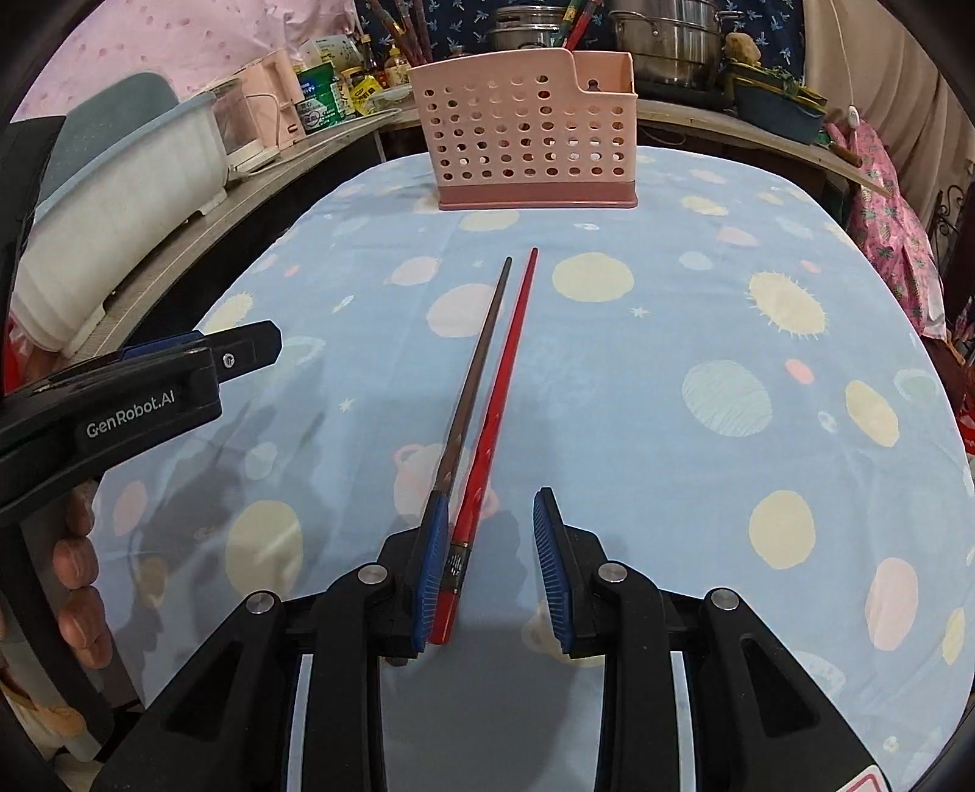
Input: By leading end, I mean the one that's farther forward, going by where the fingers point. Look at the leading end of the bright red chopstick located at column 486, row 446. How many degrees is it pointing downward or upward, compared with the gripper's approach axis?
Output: 40 degrees upward
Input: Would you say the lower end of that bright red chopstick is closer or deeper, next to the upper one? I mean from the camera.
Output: Closer
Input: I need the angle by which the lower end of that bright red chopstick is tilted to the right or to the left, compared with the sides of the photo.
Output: 14 degrees to the left
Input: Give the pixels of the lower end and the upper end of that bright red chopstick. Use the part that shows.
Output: column 436, row 644 and column 535, row 247
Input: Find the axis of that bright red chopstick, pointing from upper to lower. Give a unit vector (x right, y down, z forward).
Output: x=-0.21, y=0.78, z=-0.58
